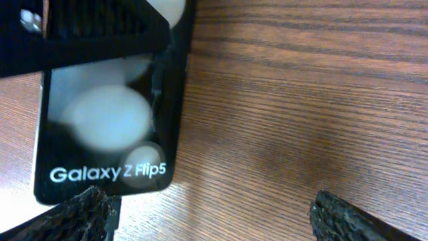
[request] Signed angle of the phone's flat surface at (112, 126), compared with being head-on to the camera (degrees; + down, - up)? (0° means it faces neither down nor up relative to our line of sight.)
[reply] 9
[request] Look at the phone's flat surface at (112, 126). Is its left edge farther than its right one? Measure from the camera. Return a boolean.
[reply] False
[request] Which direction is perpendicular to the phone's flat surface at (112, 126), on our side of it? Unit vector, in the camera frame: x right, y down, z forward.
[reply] [0.59, 0.13, -0.80]
